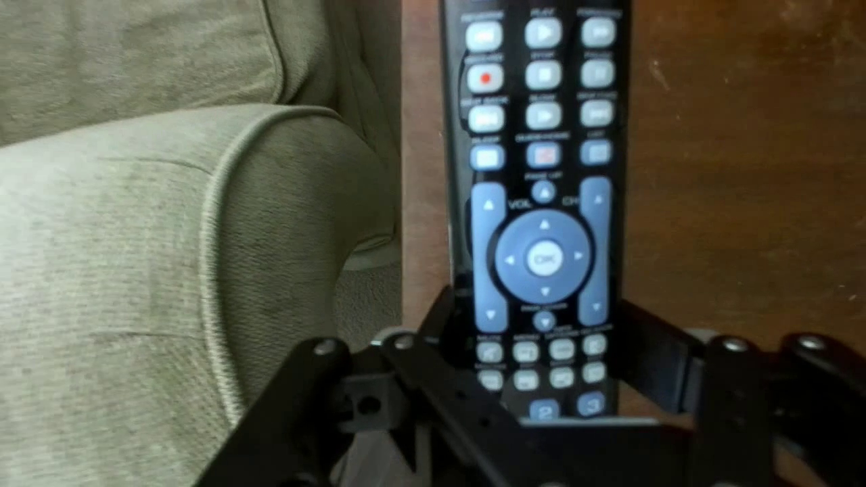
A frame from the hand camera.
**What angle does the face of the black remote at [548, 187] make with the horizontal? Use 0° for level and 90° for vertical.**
9°

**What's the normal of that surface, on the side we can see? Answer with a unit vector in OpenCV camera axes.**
(0.02, 0.16, -0.99)

